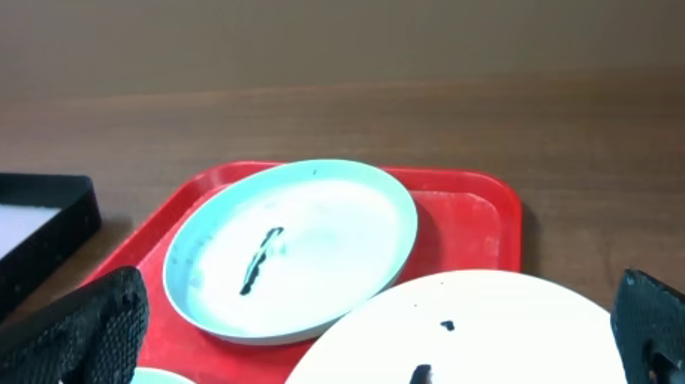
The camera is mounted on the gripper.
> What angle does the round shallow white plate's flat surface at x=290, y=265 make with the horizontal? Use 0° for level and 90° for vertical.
1 degree
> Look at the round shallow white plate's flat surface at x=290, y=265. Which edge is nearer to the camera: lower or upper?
the lower edge
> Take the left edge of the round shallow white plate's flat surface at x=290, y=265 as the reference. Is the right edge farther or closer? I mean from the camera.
closer
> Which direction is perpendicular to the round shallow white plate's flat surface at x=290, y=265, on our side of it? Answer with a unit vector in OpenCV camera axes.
[-0.17, -0.79, -0.59]
